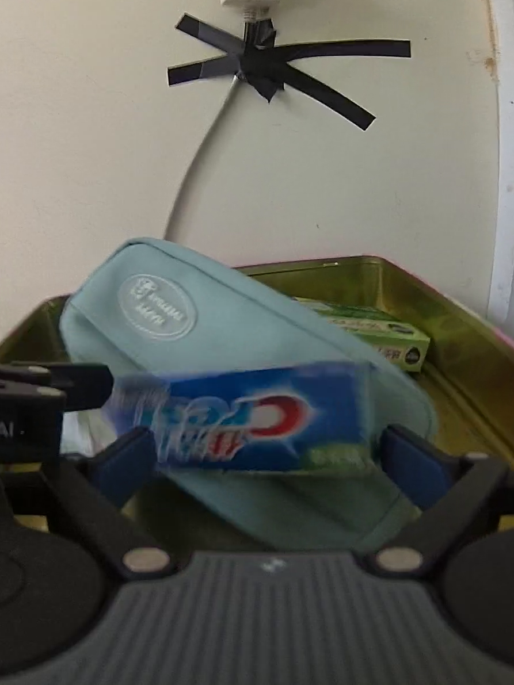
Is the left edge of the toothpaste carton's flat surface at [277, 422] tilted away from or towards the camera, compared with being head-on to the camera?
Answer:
Away from the camera.
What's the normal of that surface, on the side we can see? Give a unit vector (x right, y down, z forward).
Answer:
(-0.29, -0.16, -0.94)
